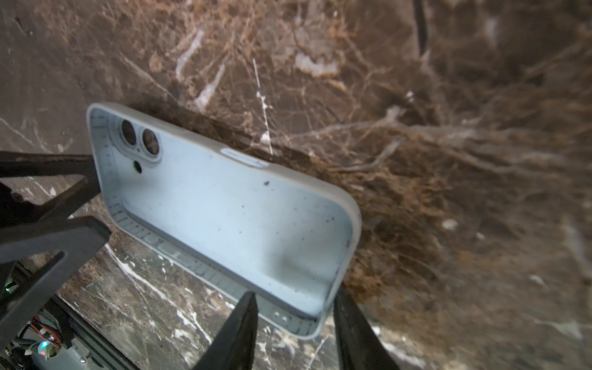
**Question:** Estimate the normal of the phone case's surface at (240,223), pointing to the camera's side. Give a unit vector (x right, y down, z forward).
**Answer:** x=-0.38, y=0.33, z=-0.87

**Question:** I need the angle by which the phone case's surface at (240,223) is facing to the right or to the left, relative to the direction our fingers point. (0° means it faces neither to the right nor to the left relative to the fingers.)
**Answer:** 23 deg left

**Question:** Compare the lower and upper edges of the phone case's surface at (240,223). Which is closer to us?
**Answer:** upper

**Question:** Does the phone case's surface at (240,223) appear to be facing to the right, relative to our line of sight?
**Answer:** no

